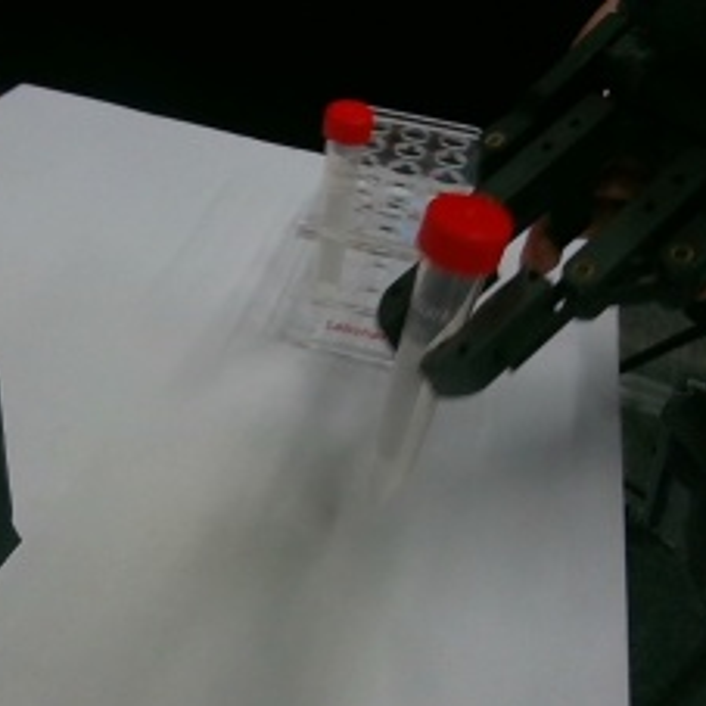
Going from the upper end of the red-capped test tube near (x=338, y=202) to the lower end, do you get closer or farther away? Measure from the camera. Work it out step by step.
Ends: lower (x=326, y=297); upper (x=351, y=100)
Axis, upper to lower (right, down, forward): (-0.13, 0.76, 0.64)
Result: Farther away
